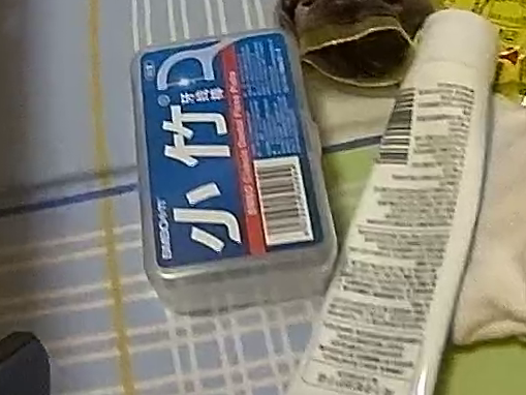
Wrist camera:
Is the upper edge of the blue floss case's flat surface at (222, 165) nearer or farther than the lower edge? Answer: farther
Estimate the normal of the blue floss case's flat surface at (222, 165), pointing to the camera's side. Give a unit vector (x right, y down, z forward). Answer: (-0.03, -0.40, -0.91)
